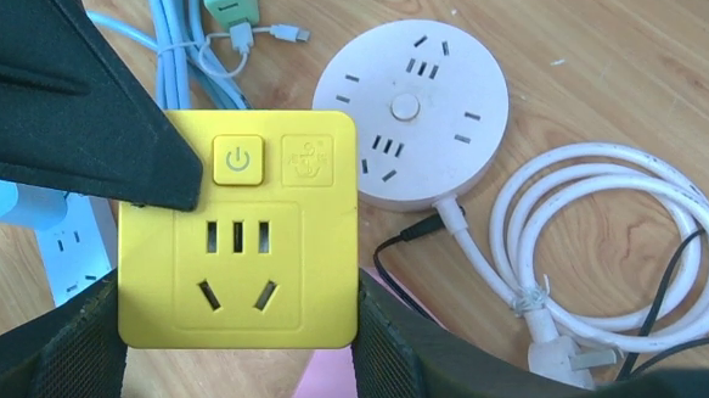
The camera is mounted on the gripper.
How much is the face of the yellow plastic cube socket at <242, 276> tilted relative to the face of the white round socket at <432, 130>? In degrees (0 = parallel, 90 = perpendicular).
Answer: 19 degrees
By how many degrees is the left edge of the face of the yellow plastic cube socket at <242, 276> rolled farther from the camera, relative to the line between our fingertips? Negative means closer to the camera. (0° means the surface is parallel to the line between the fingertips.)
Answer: 0
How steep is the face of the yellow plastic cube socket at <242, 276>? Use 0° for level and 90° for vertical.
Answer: 19 degrees
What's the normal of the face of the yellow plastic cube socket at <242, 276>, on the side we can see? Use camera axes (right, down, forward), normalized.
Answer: x=0.16, y=-0.06, z=-0.98
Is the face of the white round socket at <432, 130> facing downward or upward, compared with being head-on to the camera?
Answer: Up
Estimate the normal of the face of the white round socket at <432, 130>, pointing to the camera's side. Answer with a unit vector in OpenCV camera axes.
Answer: x=-0.13, y=-0.21, z=-0.97
